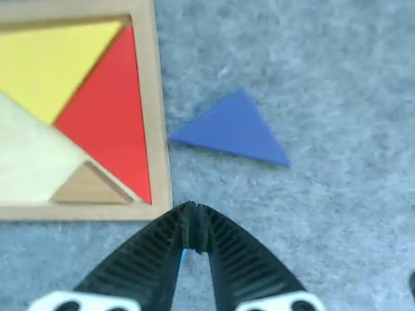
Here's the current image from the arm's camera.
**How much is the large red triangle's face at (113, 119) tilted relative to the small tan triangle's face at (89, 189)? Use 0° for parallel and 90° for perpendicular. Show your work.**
Normal (right, down, forward): (-0.07, 0.27, -0.96)
Other normal: (-0.06, 0.28, -0.96)
Result: 1°

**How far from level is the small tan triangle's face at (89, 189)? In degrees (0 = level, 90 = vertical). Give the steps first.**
Normal (right, down, forward): (-0.06, 0.28, -0.96)
Up: (-0.09, 0.26, -0.96)
Result: 2°

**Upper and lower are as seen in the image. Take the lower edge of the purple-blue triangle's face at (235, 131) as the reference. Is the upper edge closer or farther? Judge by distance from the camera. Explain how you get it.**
Normal (right, down, forward): (-0.11, 0.25, -0.96)
Result: closer

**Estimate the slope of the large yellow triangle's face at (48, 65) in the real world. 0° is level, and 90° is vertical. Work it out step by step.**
Normal (right, down, forward): (-0.10, 0.25, -0.96)
Up: (-0.09, 0.26, -0.96)
Result: 1°

